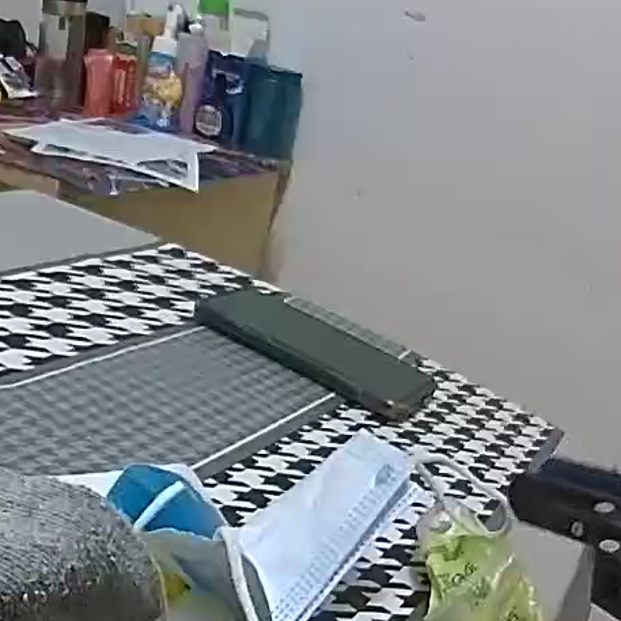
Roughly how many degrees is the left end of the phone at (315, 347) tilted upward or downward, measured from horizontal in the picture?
upward by 27 deg
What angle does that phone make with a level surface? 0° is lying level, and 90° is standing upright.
1 deg
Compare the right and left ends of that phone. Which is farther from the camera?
the left end
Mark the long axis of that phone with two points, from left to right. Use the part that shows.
(202, 292) and (426, 406)
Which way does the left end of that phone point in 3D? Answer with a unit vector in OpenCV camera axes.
(-0.85, -0.39, 0.35)
